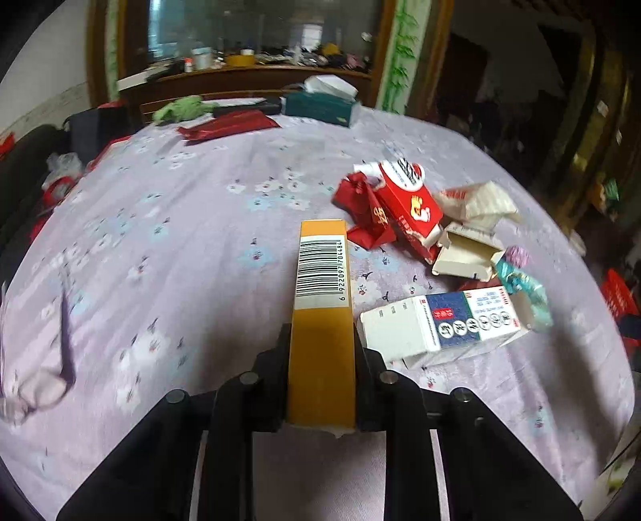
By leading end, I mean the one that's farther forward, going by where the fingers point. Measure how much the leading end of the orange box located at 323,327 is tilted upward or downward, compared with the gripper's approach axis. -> up by 36 degrees
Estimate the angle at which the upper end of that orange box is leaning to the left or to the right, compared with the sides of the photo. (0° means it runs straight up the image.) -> right by 1 degree
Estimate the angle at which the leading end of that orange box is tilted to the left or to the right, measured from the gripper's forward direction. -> right by 2 degrees
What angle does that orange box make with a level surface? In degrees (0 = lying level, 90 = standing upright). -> 2 degrees
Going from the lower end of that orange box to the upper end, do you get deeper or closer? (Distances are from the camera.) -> deeper
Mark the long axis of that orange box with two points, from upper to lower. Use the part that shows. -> 325,220 and 320,433
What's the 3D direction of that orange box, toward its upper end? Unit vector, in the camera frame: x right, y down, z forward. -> x=0.02, y=-0.77, z=0.64
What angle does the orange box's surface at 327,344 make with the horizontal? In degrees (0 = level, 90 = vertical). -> 14 degrees
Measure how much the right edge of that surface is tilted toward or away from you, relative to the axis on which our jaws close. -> toward by 8 degrees
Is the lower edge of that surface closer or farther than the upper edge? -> closer
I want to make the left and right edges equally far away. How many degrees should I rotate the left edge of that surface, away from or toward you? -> turn it toward me by 6 degrees
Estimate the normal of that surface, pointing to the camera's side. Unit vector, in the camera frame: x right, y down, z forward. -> x=-0.12, y=-0.64, z=-0.76
